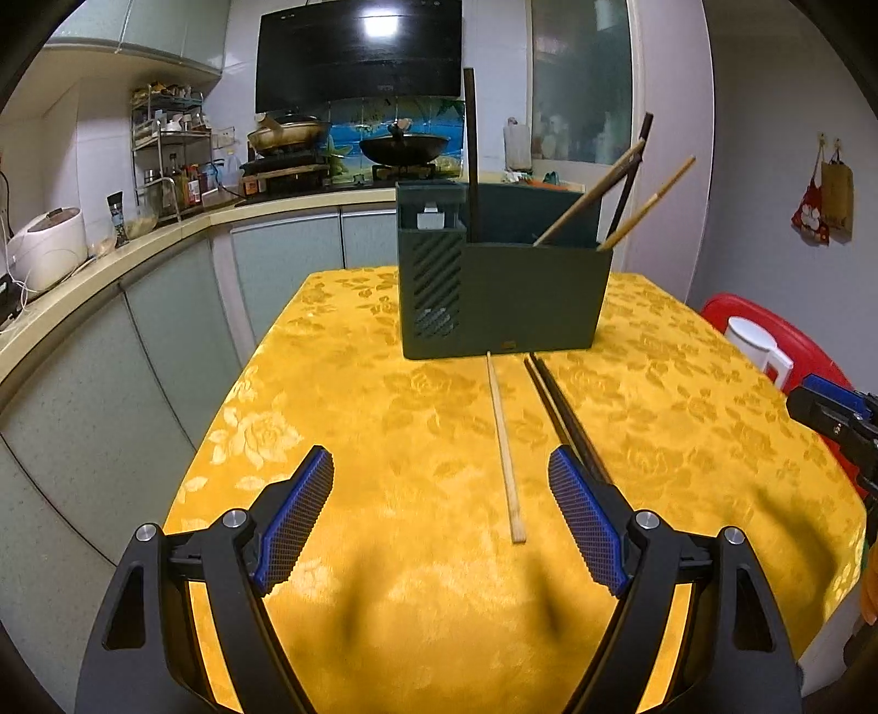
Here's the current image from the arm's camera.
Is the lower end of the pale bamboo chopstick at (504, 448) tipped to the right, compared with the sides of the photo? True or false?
true
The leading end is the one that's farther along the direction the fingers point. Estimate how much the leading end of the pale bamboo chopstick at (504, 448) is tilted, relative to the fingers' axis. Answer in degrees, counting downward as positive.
-18
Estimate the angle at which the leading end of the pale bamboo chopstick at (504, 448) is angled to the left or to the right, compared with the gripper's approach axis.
2 deg to the right
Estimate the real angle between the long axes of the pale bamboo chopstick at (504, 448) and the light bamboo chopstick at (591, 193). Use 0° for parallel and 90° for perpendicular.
79 deg
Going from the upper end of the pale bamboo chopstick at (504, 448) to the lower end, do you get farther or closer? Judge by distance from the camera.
closer
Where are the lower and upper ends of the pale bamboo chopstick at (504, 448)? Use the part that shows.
(518, 544) and (487, 352)
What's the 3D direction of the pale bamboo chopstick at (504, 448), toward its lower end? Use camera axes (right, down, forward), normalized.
[-0.02, 0.53, -0.85]
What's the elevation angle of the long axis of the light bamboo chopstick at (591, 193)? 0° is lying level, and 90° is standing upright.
52 deg
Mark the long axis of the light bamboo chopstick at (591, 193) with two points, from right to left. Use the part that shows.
(647, 142) and (535, 246)
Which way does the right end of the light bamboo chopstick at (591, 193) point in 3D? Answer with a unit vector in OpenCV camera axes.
[0.59, -0.55, -0.59]
